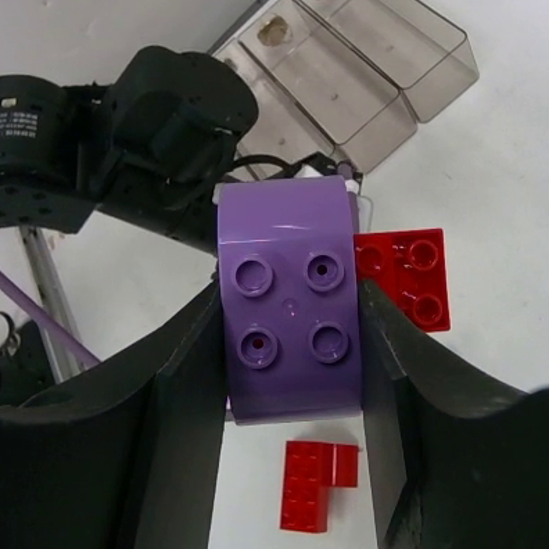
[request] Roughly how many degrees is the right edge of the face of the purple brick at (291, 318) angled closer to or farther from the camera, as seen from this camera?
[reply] Closer by 3 degrees
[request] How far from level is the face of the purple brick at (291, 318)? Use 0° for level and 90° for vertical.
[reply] 36 degrees
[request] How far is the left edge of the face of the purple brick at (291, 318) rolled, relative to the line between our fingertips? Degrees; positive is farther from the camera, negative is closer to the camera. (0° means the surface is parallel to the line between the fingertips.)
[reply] 0
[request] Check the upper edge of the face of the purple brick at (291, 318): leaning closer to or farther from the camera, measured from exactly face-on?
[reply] Closer
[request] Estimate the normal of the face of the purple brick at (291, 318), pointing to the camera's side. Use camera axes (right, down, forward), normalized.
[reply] [-0.08, 0.07, -0.99]
